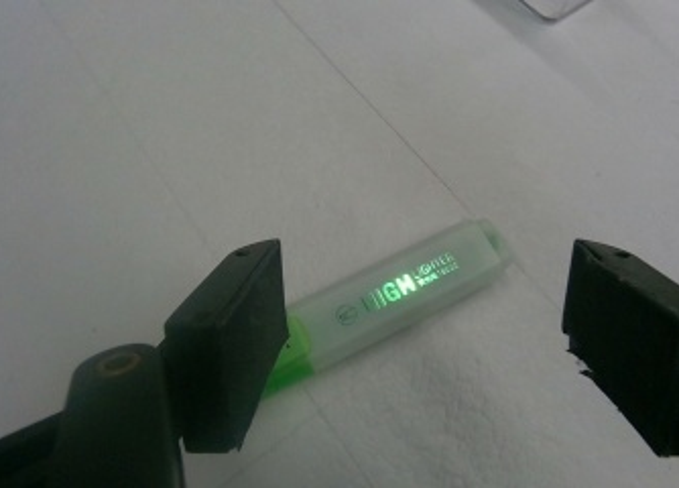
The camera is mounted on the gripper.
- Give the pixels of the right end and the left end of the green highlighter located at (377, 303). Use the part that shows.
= (498, 234) and (250, 375)
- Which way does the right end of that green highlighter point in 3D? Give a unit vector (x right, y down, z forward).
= (0.88, -0.45, 0.17)
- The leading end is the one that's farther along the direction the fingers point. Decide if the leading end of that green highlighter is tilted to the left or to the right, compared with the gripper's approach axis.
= To the right.
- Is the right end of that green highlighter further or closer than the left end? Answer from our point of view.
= Further.
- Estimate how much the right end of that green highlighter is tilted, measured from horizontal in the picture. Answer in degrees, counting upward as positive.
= 30
